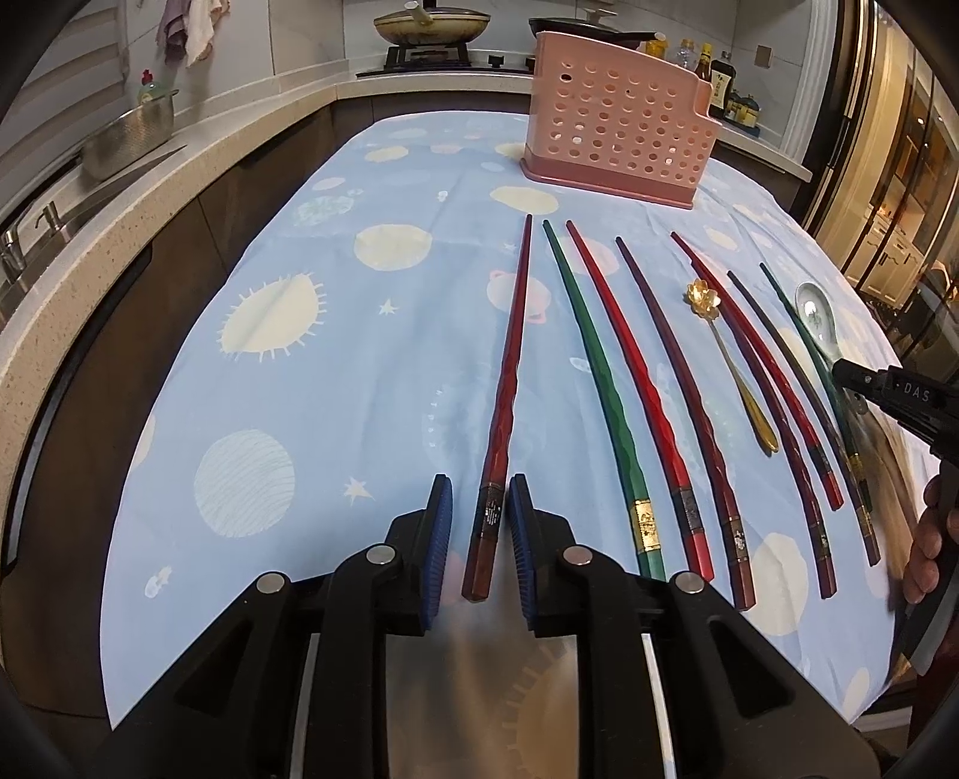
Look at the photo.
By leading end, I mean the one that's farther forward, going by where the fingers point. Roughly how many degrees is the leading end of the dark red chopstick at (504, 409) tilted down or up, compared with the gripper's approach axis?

38 deg up

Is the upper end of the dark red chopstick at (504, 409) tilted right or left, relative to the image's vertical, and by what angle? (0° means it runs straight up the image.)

8 deg right

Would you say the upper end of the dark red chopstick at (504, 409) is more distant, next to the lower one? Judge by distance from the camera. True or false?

true

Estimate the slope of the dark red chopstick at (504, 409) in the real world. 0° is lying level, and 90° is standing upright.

0 deg

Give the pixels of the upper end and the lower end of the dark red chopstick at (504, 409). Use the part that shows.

(529, 214) and (473, 602)

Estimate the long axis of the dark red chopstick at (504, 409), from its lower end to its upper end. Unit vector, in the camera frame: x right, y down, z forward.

(0.16, -0.80, 0.59)

